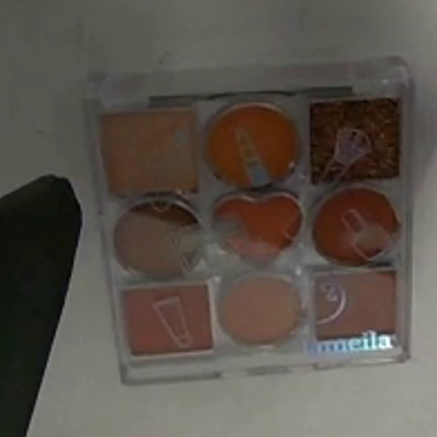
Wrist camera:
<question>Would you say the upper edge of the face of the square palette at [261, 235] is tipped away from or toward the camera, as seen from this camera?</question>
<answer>toward the camera</answer>
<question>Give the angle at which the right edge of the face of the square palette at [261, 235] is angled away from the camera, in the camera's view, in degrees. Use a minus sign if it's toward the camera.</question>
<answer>-1</answer>
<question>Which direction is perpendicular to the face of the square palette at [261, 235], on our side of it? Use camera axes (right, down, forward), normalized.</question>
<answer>[-0.06, 0.50, -0.86]</answer>
